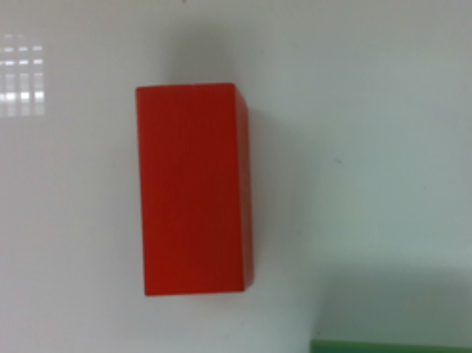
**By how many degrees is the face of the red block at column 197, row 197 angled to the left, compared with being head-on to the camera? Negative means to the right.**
9

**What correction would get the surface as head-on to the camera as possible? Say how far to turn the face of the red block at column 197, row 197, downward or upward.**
Turn it downward by 1 degree.

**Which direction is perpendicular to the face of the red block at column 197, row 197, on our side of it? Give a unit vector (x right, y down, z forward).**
(-0.09, -0.05, -1.00)

